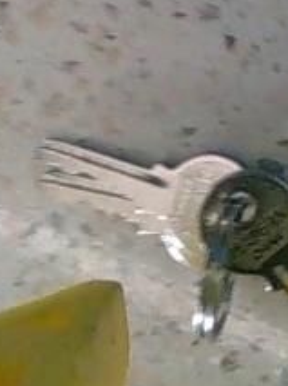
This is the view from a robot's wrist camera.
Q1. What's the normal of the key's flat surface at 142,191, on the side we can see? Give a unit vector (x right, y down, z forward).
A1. x=-0.40, y=0.26, z=-0.88

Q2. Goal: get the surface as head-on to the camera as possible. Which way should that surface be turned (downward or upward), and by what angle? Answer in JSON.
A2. {"turn": "up", "degrees": 16}

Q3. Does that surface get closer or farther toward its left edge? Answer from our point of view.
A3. farther

